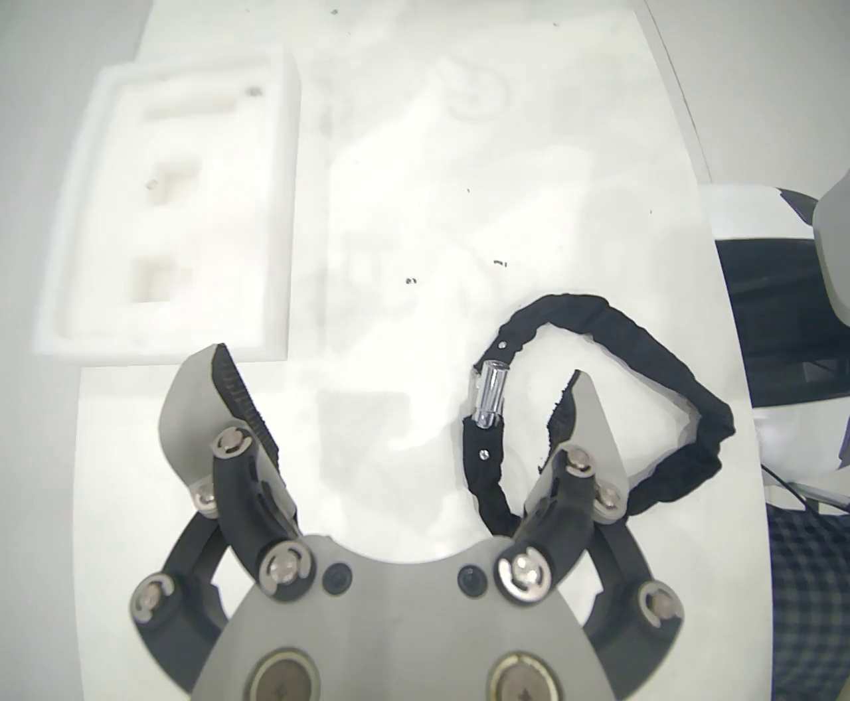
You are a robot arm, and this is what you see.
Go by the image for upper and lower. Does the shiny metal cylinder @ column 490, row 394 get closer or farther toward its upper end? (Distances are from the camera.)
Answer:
Closer.
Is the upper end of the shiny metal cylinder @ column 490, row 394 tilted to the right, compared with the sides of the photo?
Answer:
Yes.
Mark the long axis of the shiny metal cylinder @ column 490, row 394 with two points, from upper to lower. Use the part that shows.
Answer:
column 495, row 360 and column 484, row 429
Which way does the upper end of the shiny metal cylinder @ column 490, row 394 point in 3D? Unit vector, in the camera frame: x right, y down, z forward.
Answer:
(0.13, -0.99, -0.09)
